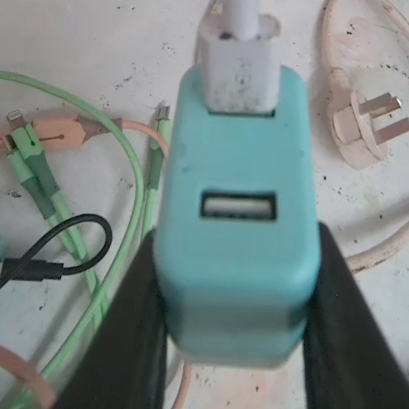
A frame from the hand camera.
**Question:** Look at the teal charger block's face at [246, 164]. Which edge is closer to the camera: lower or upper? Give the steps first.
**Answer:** Normal (right, down, forward): (-0.03, -0.34, -0.94)
Result: The lower edge.

